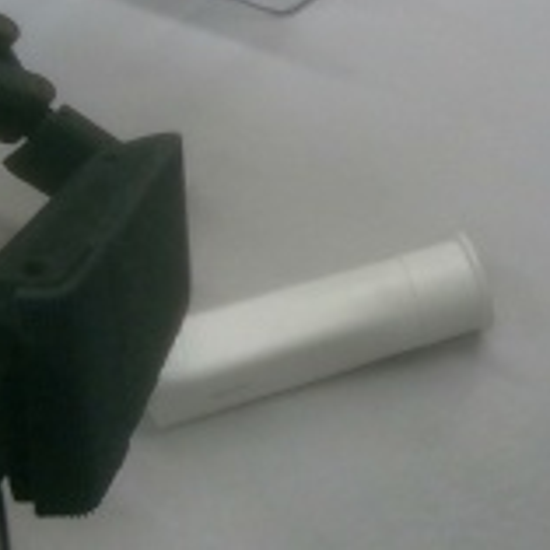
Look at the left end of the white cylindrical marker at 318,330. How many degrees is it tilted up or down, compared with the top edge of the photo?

17° down.

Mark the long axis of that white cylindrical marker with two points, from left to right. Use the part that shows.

142,382 and 486,280

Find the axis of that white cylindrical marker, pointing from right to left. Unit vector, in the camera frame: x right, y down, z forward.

x=-0.96, y=0.26, z=0.02

